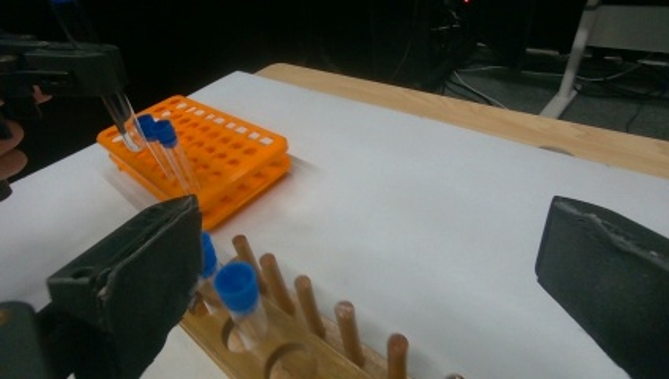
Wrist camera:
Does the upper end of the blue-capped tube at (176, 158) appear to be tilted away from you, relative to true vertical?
Nope.
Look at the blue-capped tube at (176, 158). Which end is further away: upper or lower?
Lower.
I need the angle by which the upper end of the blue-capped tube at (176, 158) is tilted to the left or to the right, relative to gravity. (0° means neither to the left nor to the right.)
Right by 2°.
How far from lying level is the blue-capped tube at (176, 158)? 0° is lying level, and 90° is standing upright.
79°.
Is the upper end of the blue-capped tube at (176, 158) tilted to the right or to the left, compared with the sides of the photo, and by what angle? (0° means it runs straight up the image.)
Left by 26°.
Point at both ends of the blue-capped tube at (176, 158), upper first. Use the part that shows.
(158, 120) and (194, 193)
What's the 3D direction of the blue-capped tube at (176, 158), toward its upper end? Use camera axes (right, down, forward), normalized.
[-0.01, -0.66, -0.75]
